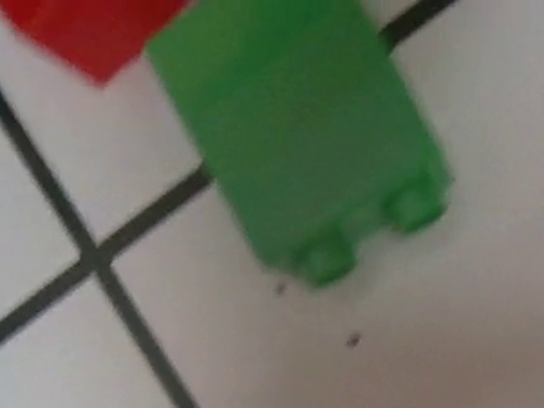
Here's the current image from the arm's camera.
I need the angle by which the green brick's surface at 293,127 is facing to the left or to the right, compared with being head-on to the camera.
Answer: 18 degrees left
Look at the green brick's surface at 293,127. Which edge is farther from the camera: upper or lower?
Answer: upper
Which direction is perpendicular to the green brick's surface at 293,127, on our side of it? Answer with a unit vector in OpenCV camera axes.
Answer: x=-0.33, y=-0.18, z=-0.93
